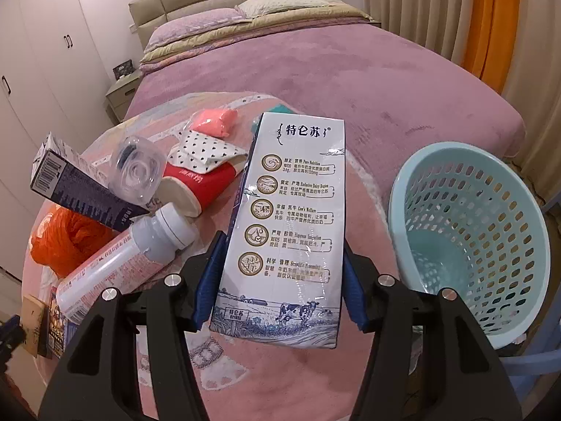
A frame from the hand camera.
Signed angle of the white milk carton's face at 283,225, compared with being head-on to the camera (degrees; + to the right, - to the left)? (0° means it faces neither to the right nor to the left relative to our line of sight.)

-2

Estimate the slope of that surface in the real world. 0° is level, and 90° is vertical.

10 degrees

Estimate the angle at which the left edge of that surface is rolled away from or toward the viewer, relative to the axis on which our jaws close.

Away from the viewer by 3 degrees

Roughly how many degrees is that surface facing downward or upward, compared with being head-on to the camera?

Upward by 19 degrees

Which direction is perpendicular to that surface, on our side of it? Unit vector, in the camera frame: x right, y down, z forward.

x=-0.05, y=-0.39, z=-0.92

